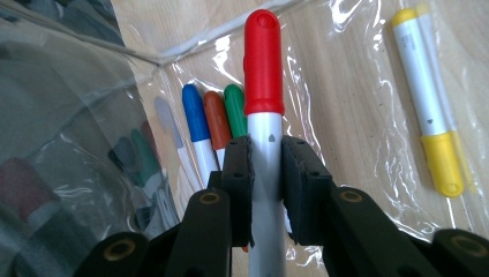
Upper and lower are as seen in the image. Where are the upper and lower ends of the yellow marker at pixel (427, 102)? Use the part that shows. (403, 9) and (451, 196)
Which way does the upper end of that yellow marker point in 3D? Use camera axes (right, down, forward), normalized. (-0.26, -0.97, -0.01)
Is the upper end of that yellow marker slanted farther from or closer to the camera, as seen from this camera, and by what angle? Closer to the camera by 3°.
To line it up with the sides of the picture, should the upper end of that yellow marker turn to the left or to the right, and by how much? Turn it to the right by 14°.
